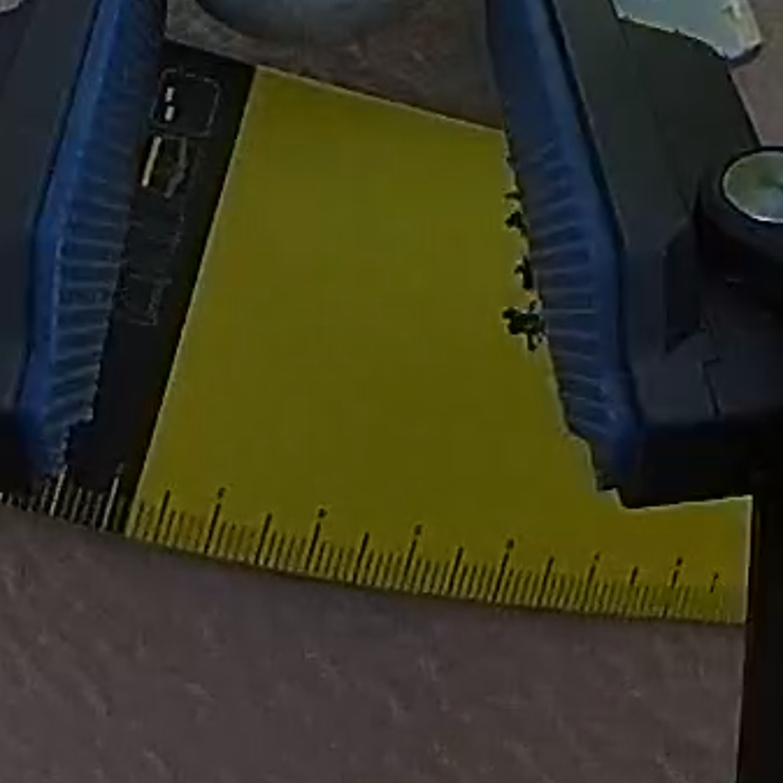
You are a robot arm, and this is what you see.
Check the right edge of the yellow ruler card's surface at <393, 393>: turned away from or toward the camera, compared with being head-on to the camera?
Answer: away
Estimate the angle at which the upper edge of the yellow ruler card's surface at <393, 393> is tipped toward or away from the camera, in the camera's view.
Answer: 7 deg toward
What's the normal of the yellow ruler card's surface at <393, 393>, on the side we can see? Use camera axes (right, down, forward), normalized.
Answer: [0.29, 0.12, -0.95]
